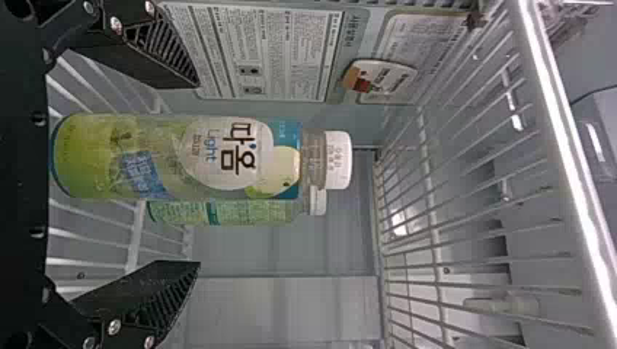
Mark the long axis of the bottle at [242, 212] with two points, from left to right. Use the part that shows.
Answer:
[147, 217] and [327, 208]
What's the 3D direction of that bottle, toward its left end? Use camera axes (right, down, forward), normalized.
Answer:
(-1.00, 0.04, -0.07)
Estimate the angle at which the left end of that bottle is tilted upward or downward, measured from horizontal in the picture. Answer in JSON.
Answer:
{"direction": "down", "degrees": 3}
